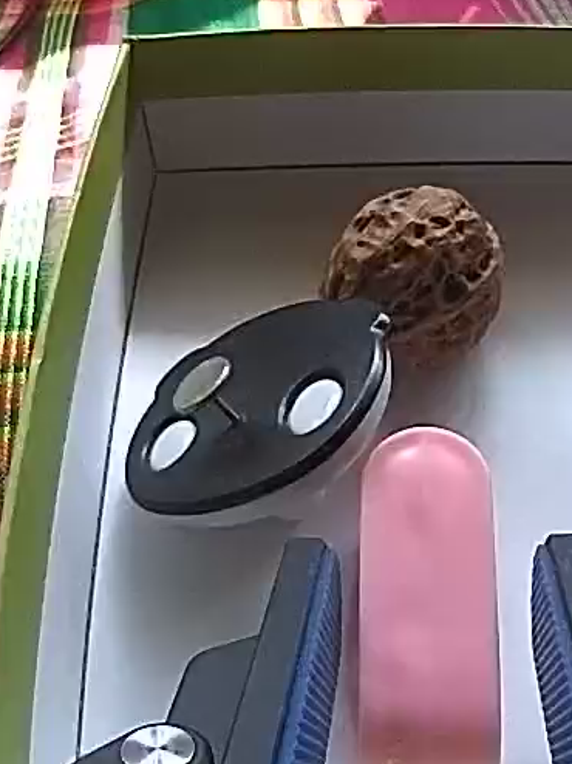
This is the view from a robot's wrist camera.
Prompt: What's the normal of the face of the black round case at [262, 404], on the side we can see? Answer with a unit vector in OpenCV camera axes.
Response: [-0.51, -0.65, -0.56]

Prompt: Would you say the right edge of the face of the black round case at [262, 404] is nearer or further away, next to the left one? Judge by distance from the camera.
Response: nearer

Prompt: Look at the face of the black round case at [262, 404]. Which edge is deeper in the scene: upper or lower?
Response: the upper edge

